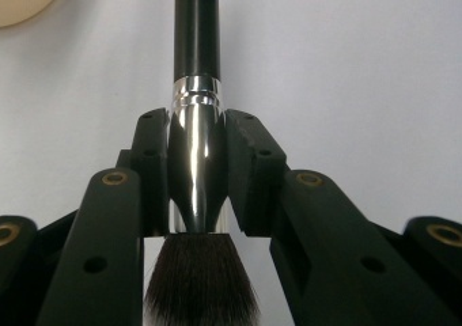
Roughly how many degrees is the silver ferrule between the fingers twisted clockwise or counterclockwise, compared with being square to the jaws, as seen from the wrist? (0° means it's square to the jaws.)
clockwise by 2°

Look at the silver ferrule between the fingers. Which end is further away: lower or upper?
the upper end

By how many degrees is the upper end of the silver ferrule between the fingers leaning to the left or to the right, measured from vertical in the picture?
to the right by 1°

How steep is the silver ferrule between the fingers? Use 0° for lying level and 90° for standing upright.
4°

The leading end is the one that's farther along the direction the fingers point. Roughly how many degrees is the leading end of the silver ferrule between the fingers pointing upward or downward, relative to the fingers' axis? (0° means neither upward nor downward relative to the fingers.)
upward by 58°

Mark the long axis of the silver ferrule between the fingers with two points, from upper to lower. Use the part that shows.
[200, 77] and [198, 232]

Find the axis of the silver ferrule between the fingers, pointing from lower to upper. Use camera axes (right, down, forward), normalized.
x=-0.02, y=-0.97, z=0.25

